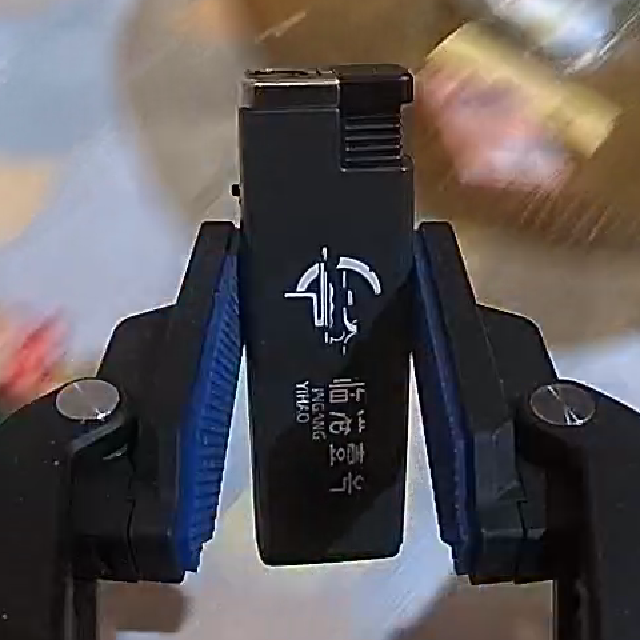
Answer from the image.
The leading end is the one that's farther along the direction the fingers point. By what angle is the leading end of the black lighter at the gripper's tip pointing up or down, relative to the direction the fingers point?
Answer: 66 degrees up
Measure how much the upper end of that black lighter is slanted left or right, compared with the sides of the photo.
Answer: 0 degrees
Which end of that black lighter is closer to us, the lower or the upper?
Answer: Upper
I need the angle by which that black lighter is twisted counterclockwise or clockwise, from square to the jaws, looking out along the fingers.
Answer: 0 degrees
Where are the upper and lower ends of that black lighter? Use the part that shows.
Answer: <329, 68> and <325, 567>
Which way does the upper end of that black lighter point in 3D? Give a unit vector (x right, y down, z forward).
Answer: (0.01, -0.98, -0.19)
